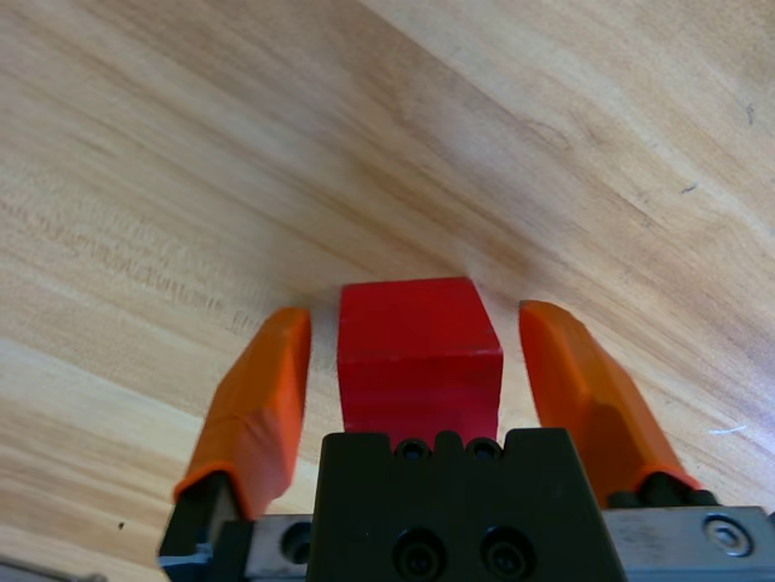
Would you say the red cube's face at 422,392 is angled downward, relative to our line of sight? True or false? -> True
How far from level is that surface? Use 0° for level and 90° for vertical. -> 4°
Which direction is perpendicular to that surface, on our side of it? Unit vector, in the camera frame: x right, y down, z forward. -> (0.05, 0.39, -0.92)
